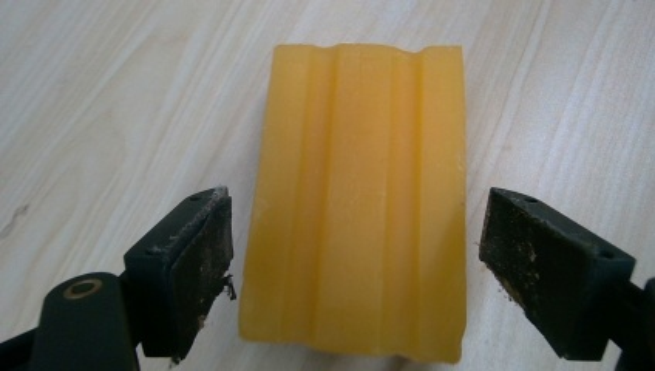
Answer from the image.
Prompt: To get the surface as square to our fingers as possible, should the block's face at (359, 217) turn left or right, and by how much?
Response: Turn it 6° right.

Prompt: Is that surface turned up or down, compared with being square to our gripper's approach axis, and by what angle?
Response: 31° up.

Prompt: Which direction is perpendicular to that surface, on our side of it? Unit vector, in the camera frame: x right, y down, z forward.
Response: (-0.08, -0.21, -0.97)

